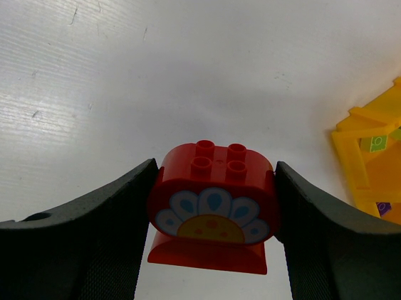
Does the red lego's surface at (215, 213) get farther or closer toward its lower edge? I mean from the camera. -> farther
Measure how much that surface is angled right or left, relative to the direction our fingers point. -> left by 2 degrees
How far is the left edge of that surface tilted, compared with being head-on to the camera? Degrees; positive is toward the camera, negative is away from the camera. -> -6
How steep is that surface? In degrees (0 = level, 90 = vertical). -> 25 degrees
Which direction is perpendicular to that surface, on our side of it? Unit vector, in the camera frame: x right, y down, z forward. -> x=-0.12, y=0.55, z=-0.82
